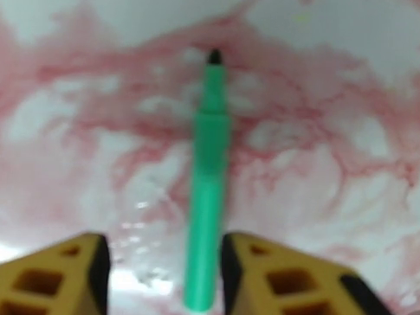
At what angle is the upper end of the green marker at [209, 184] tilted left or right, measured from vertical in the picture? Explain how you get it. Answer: Ends: upper [216, 50]; lower [197, 312]
Result: Right by 4°
